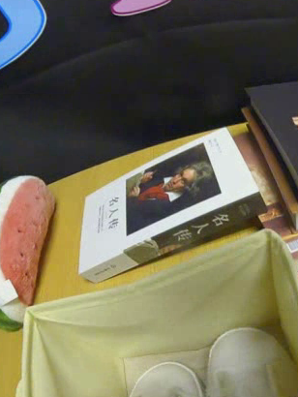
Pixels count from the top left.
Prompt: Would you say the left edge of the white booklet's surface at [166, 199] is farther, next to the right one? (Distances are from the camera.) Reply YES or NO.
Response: YES

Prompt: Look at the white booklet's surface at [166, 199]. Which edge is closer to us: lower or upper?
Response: The lower edge

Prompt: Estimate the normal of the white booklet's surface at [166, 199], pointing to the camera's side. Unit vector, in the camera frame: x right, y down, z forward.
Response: x=-0.54, y=-0.60, z=-0.59

